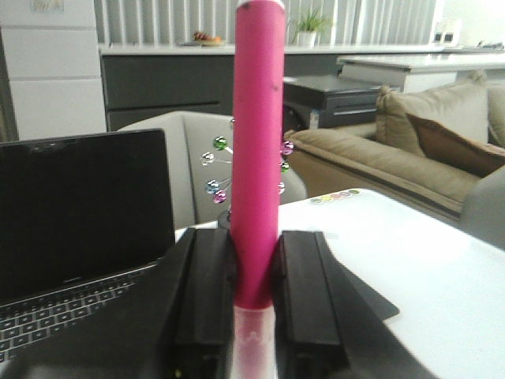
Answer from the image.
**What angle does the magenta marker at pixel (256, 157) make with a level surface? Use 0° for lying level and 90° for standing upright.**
74 degrees

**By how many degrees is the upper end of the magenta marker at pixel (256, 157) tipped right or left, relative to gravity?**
Left by 1 degree

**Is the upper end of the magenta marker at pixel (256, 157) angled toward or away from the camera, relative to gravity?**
Away from the camera

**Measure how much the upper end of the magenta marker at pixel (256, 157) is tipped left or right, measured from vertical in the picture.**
Right by 2 degrees

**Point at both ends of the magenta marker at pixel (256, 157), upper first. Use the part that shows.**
(261, 0) and (252, 309)

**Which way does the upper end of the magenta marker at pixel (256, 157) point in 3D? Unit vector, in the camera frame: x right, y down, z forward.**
[0.03, -0.99, -0.13]

